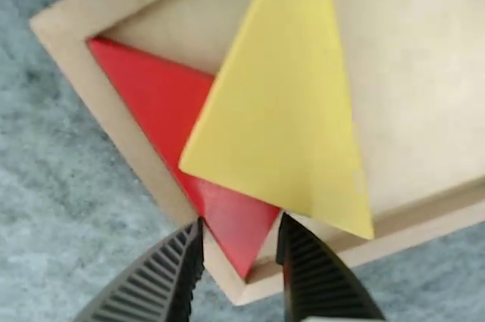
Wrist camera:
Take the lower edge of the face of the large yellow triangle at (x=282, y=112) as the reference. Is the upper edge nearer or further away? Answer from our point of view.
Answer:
nearer
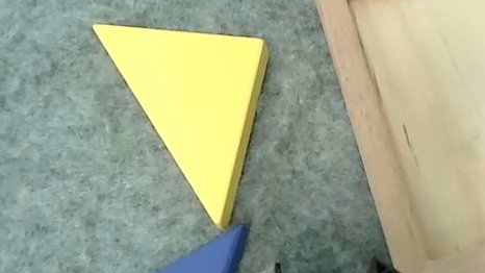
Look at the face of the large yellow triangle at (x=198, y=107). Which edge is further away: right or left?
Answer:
left
